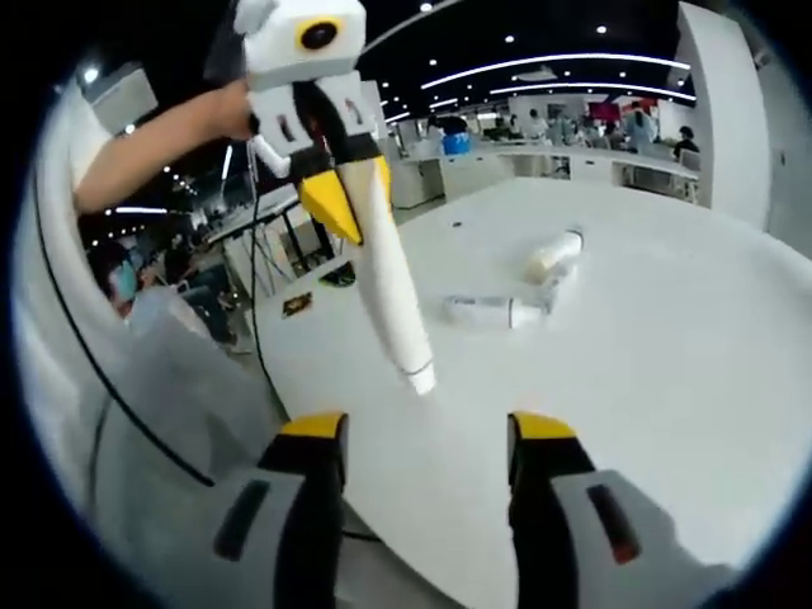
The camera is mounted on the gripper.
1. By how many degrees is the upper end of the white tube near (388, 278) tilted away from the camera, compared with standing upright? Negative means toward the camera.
0
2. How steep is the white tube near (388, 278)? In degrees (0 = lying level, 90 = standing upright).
88 degrees
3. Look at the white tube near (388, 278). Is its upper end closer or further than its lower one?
closer
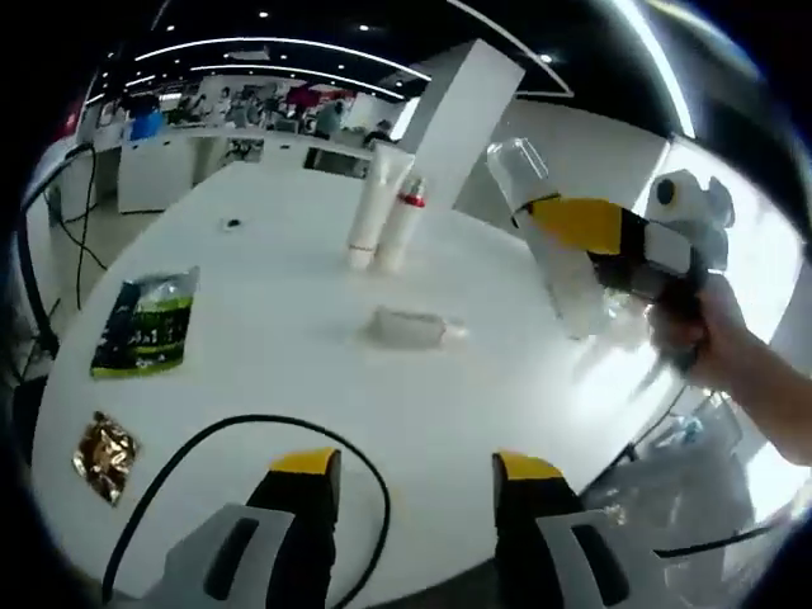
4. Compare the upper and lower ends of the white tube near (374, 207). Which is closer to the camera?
the upper end
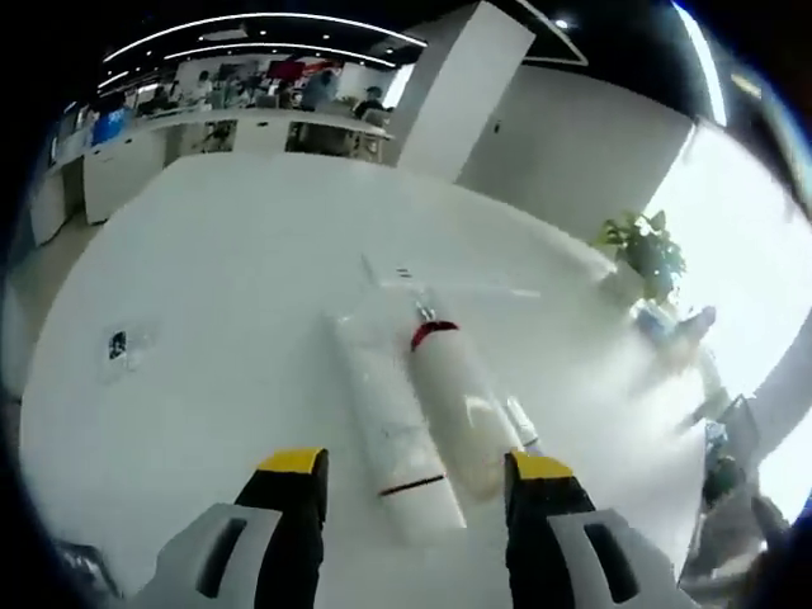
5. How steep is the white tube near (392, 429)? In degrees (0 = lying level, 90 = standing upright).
8 degrees
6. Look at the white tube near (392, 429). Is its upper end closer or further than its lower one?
further
